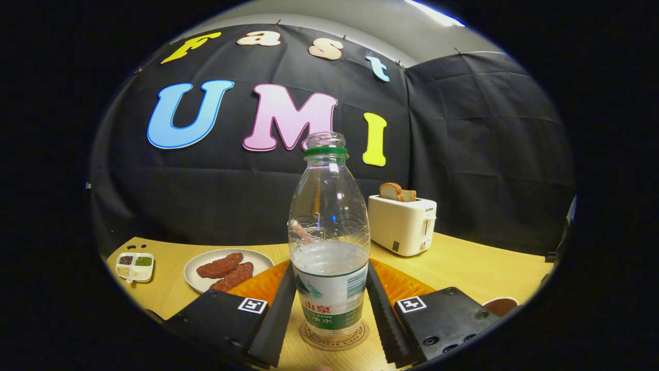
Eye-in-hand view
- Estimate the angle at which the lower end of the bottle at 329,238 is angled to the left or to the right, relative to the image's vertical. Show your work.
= Ends: lower 337,340; upper 325,132
Result: To the right by 3°.
